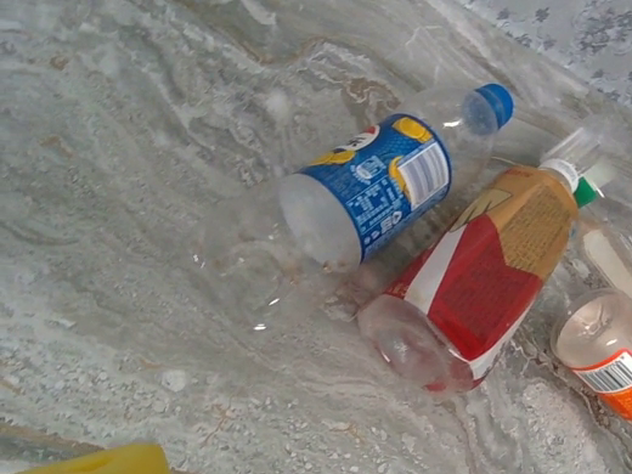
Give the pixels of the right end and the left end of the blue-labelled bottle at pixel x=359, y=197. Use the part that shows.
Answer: x=508, y=93 and x=214, y=299
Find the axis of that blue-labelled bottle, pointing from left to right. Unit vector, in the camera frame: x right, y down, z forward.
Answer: (0.70, -0.51, 0.51)
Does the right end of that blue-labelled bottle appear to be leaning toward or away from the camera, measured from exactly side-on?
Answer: away from the camera
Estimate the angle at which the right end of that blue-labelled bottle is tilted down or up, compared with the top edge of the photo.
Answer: up by 35 deg
